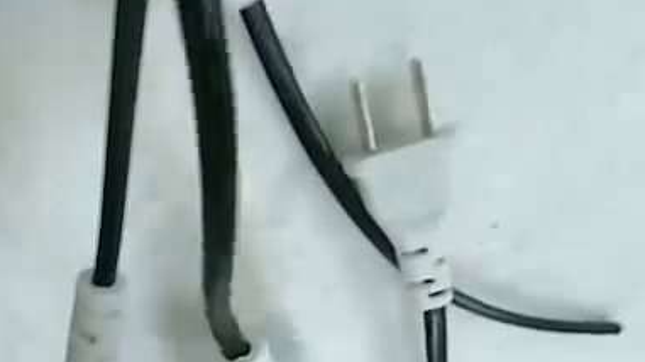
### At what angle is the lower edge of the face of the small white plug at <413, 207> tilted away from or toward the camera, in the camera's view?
15° away.

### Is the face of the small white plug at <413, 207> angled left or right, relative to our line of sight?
Right.

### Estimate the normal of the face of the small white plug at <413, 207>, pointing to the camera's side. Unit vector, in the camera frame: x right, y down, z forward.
[0.12, 0.22, -0.97]

